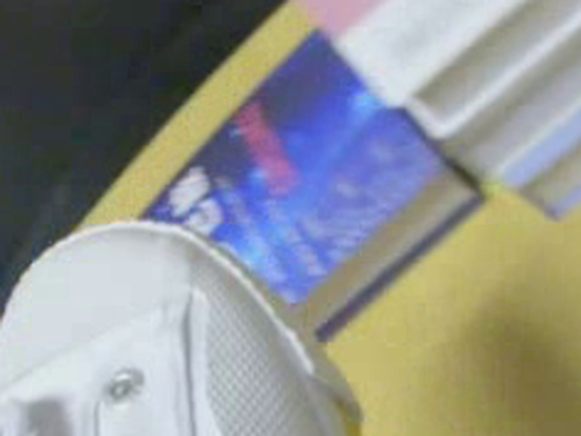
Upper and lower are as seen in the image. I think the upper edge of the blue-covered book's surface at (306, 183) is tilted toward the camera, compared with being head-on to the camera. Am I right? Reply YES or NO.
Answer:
NO
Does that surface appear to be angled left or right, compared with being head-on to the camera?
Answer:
left
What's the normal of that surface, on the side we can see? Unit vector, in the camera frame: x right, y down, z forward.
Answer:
x=-0.70, y=-0.40, z=-0.59
